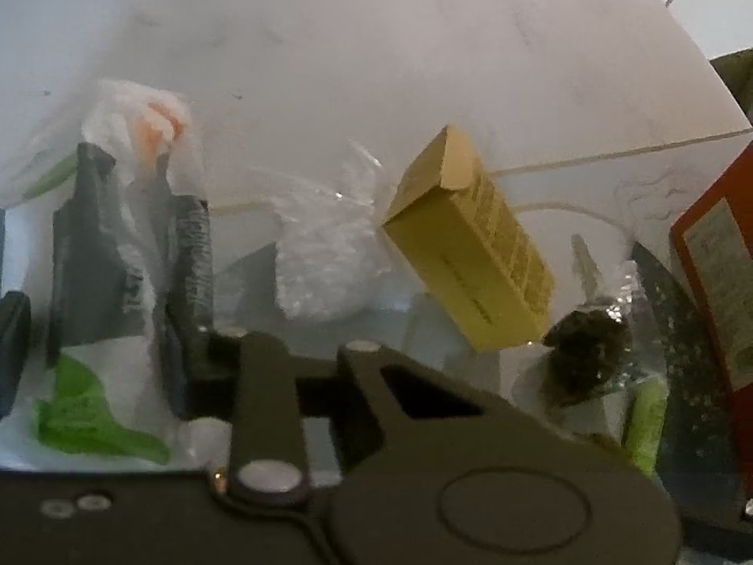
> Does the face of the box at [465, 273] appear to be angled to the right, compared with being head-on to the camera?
no
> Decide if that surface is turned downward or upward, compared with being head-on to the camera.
down
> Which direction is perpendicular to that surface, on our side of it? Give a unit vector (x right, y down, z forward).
(-0.28, 0.69, -0.67)
